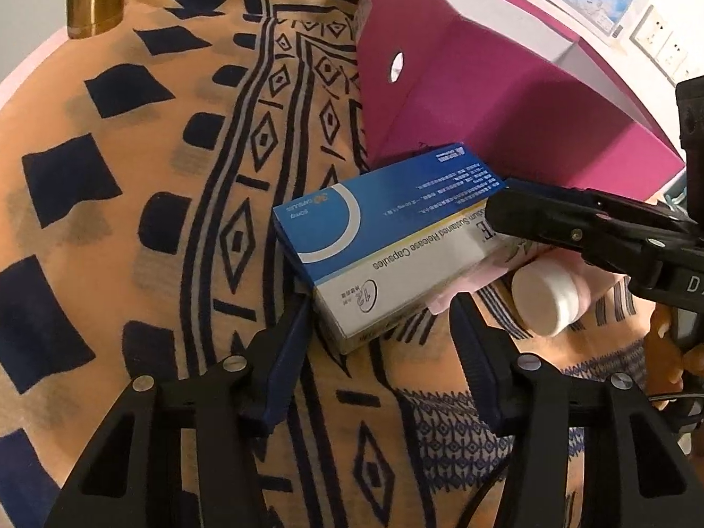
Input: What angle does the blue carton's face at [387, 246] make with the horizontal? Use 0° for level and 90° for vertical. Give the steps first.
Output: Normal (right, down, forward): x=0.10, y=-0.41, z=-0.90
Up: x=0.28, y=-0.47, z=-0.84
Result: 12 degrees
